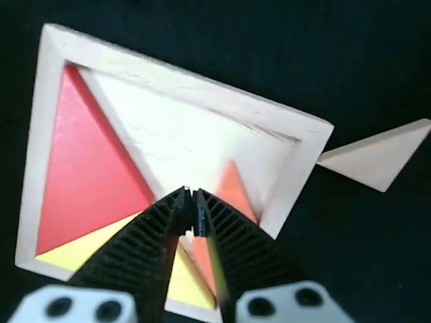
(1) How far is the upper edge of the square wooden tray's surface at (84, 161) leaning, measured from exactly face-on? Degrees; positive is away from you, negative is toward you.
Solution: -23
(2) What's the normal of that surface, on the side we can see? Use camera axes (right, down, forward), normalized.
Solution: (-0.05, 0.35, -0.94)
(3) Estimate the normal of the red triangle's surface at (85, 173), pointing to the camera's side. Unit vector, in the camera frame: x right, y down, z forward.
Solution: (-0.08, 0.34, -0.94)
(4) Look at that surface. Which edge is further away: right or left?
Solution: The left edge.
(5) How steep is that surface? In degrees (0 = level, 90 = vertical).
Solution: 2°.
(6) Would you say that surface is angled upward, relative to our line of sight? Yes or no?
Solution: No.
